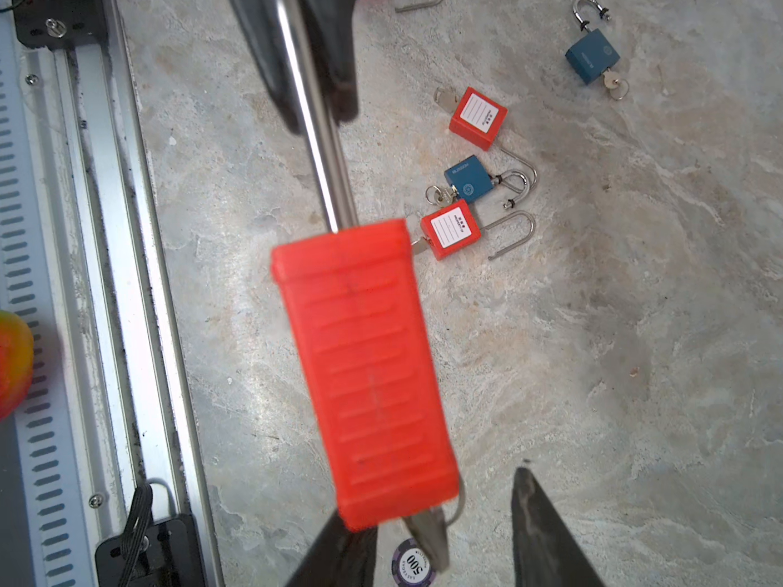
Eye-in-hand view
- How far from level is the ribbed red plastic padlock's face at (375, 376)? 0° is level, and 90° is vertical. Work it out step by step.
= Normal (right, down, forward): (0.07, 0.15, -0.99)
Up: (-0.02, -0.10, -0.99)
Result: 15°
